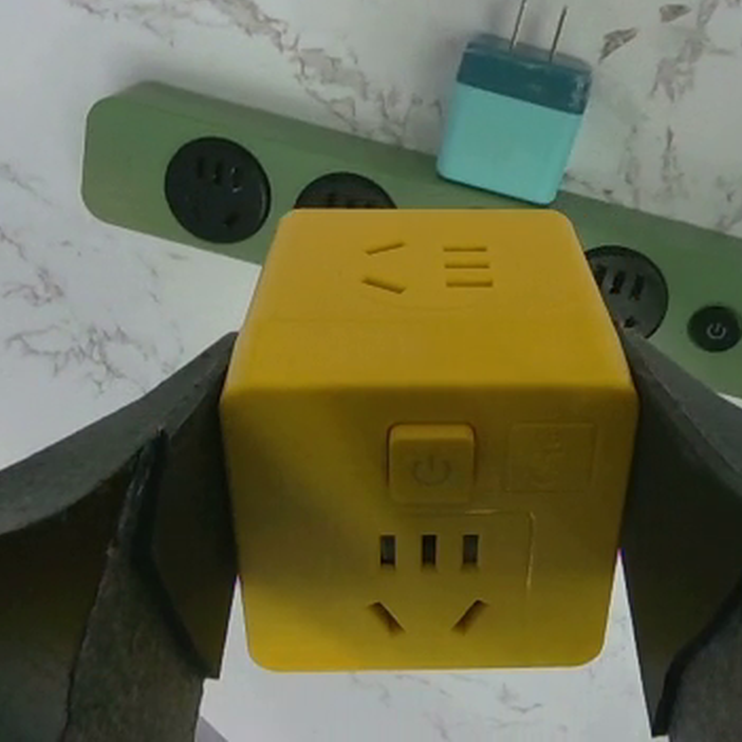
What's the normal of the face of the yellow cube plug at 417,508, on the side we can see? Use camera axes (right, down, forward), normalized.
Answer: [-0.04, 0.52, -0.86]
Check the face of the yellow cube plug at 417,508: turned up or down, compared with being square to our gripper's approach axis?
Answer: Up.
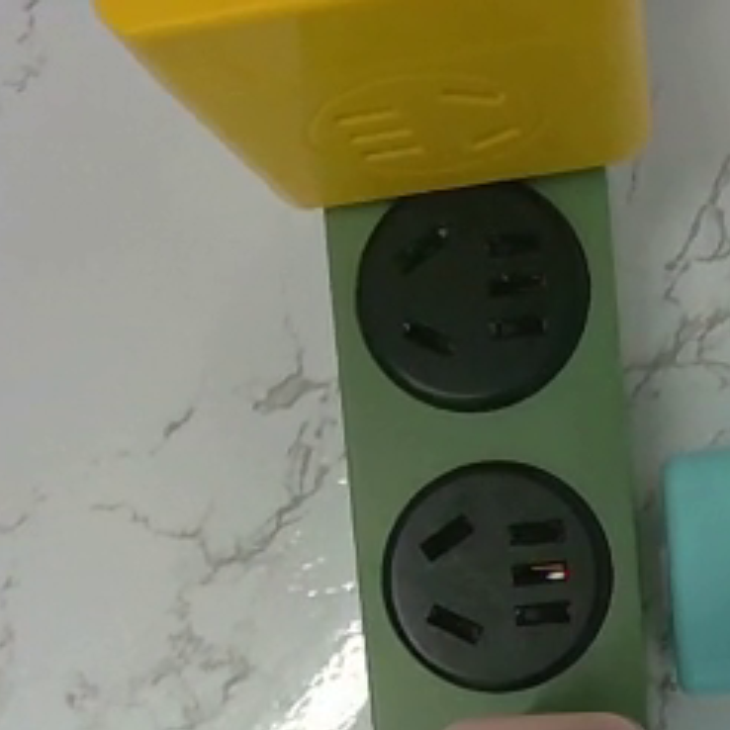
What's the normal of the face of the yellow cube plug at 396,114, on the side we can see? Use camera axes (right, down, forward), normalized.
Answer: [0.10, 0.97, -0.23]
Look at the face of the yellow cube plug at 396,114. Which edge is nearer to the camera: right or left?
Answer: The left edge.
